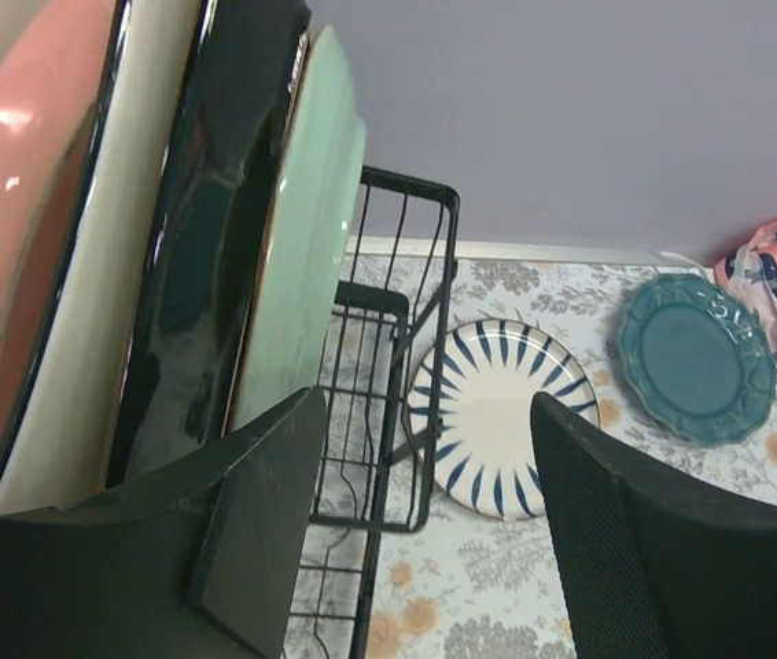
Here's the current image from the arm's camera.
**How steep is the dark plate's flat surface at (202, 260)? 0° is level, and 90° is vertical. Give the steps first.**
Normal (right, down, forward): [0.84, 0.17, -0.51]
Up: [0.16, -0.34, -0.93]
Result: 57 degrees.

